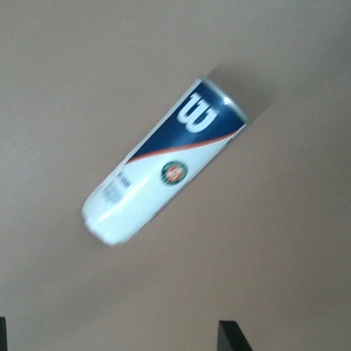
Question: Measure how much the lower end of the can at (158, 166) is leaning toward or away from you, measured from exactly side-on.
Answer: away from me by 11 deg

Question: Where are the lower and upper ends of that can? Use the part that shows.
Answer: (92, 233) and (228, 96)

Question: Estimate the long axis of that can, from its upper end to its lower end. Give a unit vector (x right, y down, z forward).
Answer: [-0.70, 0.69, 0.16]

